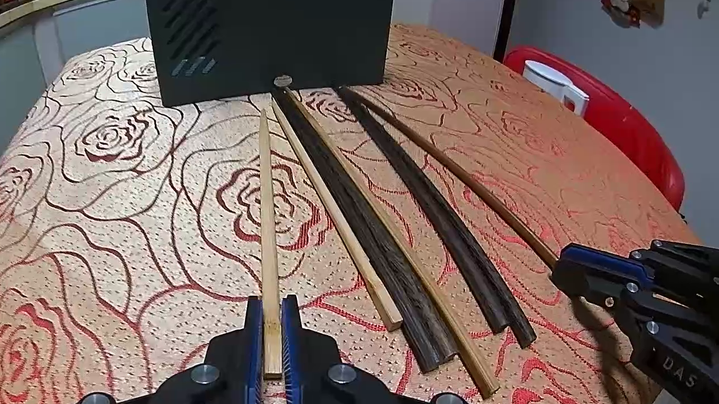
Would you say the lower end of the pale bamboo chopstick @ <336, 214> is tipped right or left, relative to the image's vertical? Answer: right
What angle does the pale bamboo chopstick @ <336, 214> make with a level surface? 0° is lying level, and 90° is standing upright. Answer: 2°
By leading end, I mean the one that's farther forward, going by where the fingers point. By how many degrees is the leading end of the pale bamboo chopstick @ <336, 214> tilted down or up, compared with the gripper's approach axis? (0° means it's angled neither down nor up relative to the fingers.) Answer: 27° up
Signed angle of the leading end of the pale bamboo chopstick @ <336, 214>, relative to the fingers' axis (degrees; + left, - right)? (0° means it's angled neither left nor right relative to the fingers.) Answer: 14
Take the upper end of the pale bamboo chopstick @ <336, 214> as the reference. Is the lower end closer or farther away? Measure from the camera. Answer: closer
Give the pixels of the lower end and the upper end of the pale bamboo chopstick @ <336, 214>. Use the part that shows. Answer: <396, 329> and <270, 102>
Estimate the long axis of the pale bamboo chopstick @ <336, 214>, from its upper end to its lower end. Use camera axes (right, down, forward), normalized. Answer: (0.41, 0.62, -0.67)
